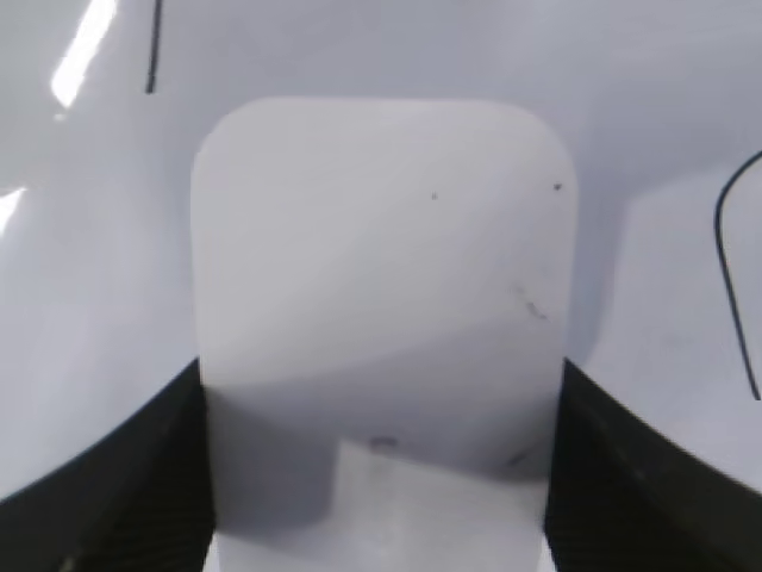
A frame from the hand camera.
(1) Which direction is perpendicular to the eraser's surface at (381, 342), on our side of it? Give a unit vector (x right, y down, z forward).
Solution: (-0.03, 0.18, -0.98)
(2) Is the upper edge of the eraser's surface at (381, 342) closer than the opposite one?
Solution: yes
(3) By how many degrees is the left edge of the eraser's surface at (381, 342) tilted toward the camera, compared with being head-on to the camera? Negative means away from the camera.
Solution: -1
